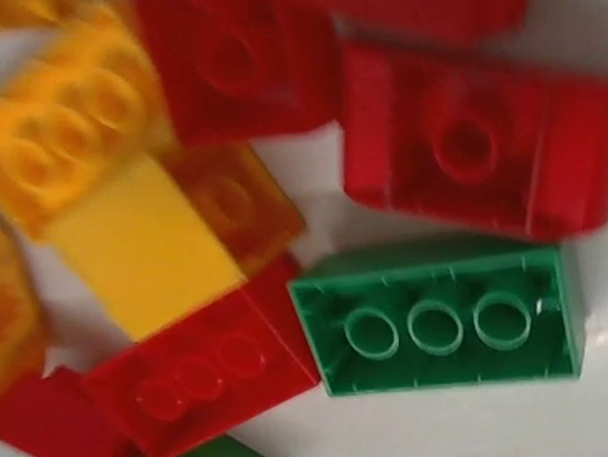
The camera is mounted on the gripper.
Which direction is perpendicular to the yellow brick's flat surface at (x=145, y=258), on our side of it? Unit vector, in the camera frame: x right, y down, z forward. (-0.43, 0.35, -0.83)
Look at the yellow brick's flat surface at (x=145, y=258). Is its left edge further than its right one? Yep.
